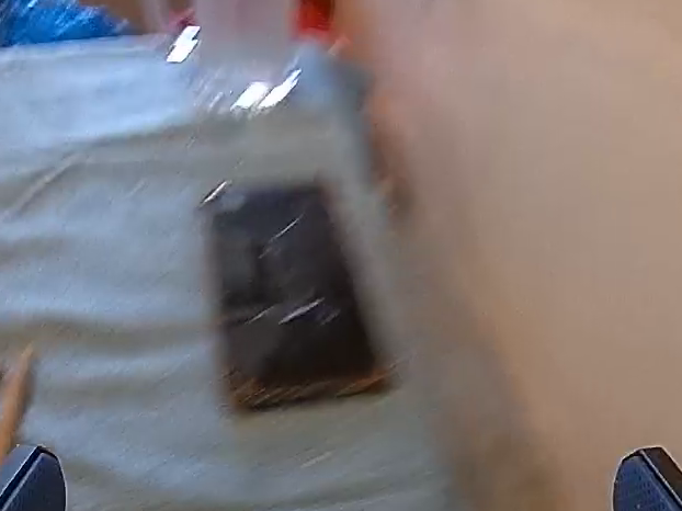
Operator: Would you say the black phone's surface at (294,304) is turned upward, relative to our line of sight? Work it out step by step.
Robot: Normal (right, down, forward): [-0.01, -0.76, -0.65]
Result: Yes.
